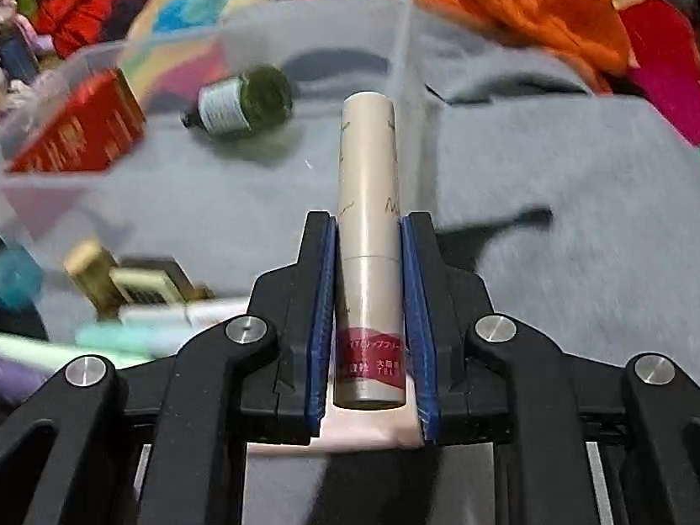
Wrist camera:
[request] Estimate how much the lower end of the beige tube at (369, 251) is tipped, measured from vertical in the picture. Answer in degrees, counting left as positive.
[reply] 0
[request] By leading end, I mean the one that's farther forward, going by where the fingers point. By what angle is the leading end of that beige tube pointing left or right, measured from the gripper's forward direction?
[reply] 0°
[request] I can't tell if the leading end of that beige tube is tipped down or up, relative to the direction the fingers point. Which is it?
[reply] up
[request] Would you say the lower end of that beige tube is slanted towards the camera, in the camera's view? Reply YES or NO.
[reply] YES
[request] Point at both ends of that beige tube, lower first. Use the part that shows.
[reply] (370, 409) and (367, 92)
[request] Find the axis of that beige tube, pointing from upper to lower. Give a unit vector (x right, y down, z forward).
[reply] x=-0.02, y=0.88, z=-0.48
